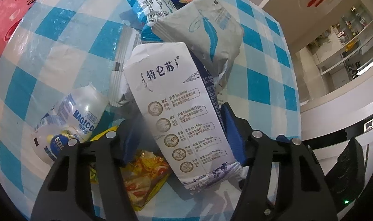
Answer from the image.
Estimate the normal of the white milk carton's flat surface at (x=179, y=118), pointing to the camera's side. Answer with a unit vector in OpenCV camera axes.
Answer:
[0.04, 0.12, -0.99]
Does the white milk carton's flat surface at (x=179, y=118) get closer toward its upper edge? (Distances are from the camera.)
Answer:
Yes
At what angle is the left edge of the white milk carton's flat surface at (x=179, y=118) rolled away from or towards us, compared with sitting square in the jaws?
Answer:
1 degree towards us
